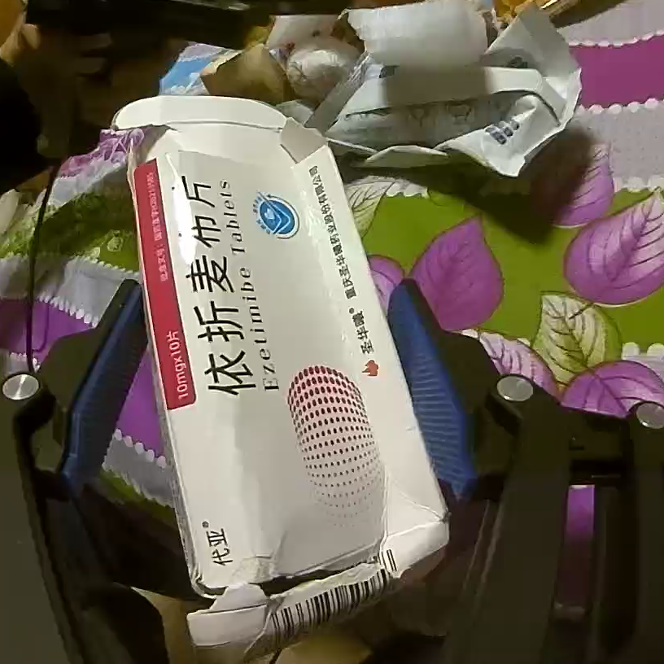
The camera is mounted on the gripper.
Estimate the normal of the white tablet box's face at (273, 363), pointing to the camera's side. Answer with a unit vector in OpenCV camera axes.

[0.46, -0.42, -0.78]

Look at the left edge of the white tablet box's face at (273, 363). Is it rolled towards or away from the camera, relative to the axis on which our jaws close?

Towards the camera.

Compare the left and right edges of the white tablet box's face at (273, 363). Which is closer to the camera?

The left edge.

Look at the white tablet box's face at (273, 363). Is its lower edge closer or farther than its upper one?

Closer.

